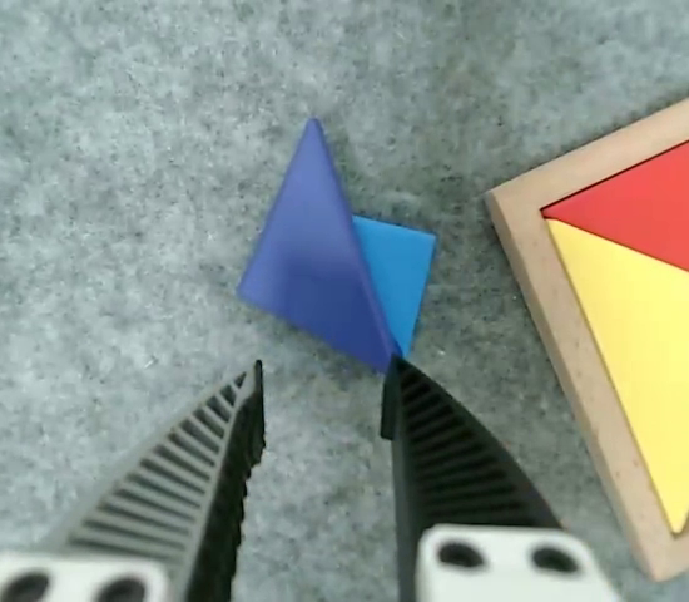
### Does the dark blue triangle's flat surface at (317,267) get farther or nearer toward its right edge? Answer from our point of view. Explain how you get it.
Normal (right, down, forward): [-0.10, 0.12, -0.99]
Result: Nearer.

